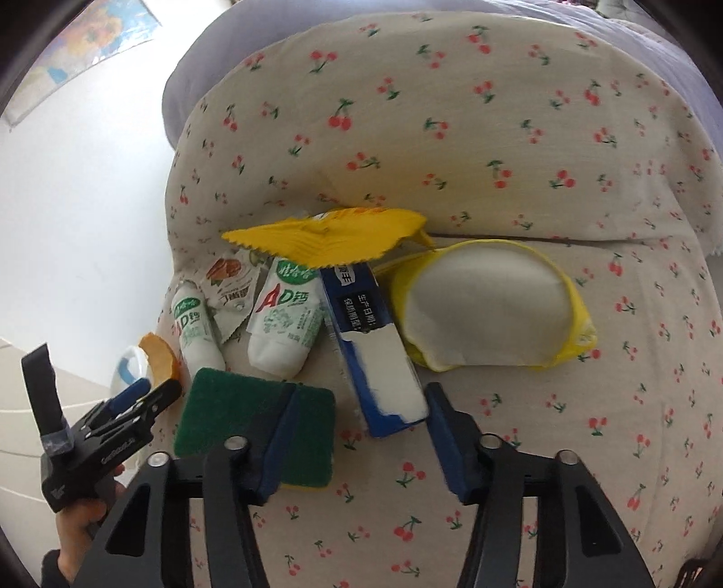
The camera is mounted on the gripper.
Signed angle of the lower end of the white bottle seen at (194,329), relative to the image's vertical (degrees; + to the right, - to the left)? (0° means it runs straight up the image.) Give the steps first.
Ends: lower (206,376); upper (184,280)
Result: 13

